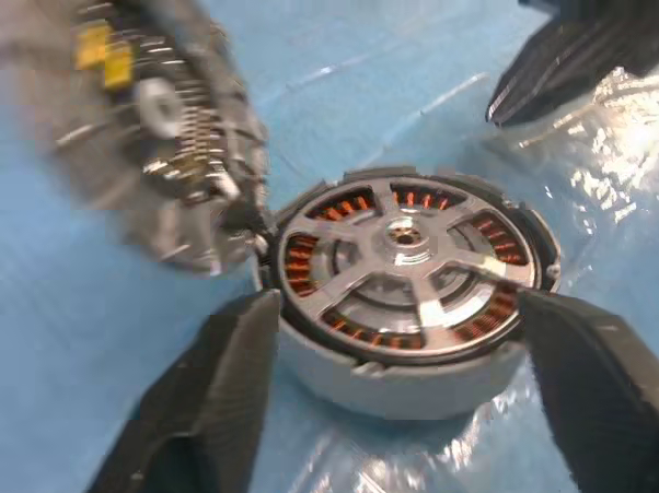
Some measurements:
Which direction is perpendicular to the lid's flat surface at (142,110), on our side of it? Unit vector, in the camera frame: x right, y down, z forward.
x=0.83, y=-0.11, z=-0.55
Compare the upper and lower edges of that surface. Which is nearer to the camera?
lower
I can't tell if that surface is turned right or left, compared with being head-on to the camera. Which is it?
right
